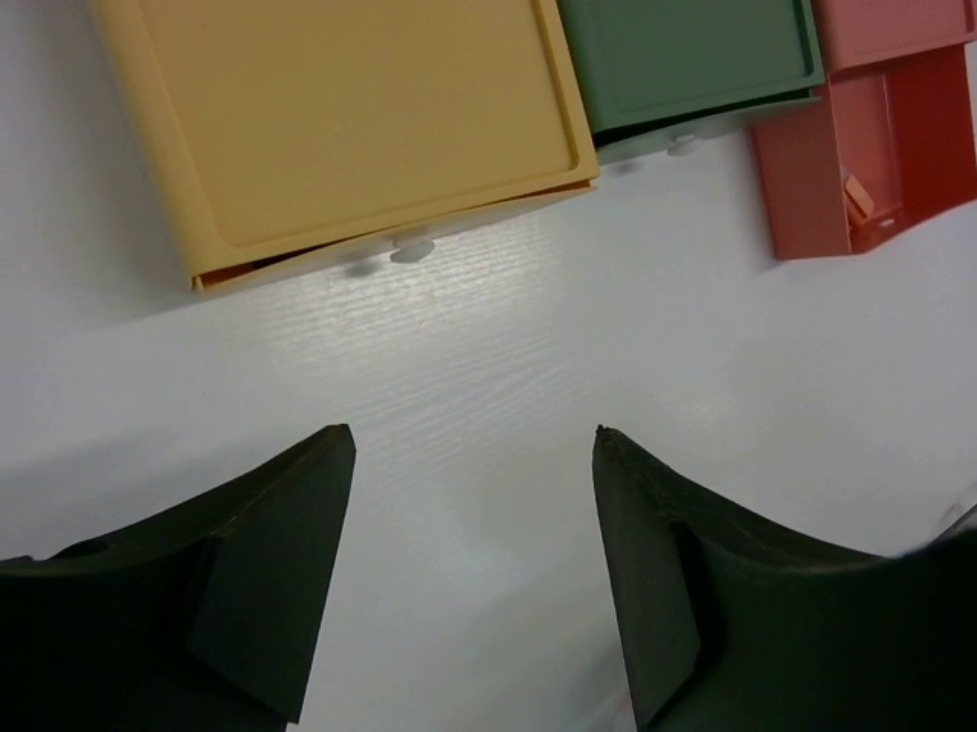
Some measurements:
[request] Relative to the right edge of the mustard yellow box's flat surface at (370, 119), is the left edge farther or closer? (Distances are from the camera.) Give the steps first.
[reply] Normal (right, down, forward): [0.45, 0.00, -0.89]
Result: Closer
